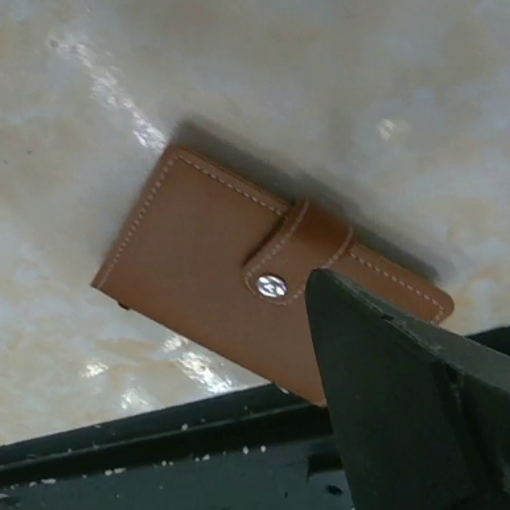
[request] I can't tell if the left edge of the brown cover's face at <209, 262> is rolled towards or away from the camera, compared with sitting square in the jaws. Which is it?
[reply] away from the camera
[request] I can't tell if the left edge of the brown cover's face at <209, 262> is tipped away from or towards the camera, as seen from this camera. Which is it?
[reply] away from the camera
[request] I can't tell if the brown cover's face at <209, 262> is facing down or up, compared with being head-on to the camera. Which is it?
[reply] down
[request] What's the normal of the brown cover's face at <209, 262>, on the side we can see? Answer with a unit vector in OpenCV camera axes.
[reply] x=-0.15, y=0.61, z=-0.78
